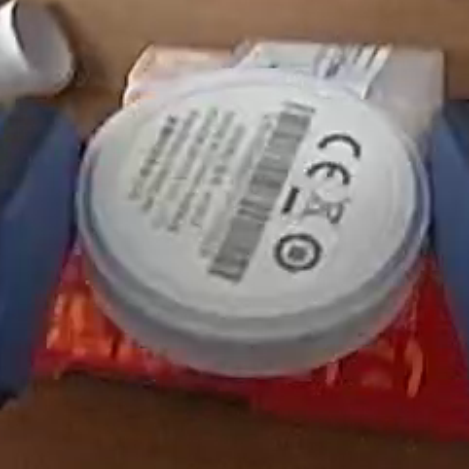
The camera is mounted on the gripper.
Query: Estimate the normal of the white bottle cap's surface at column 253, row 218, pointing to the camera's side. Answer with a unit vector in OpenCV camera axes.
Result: x=-0.06, y=-0.68, z=-0.73
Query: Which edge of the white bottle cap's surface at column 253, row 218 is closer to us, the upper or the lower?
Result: the lower edge
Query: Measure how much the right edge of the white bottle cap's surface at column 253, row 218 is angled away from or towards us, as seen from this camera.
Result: 4 degrees towards us
